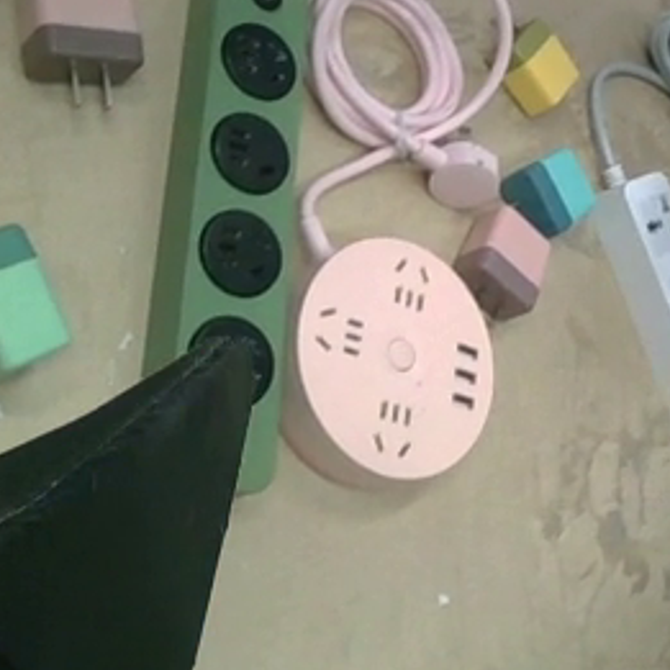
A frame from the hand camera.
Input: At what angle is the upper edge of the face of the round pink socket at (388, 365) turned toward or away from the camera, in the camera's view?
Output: 13° away from the camera
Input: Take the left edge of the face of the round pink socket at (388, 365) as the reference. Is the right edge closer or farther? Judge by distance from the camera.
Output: farther
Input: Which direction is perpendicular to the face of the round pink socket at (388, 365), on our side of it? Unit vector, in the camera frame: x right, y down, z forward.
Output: [0.56, -0.21, -0.80]
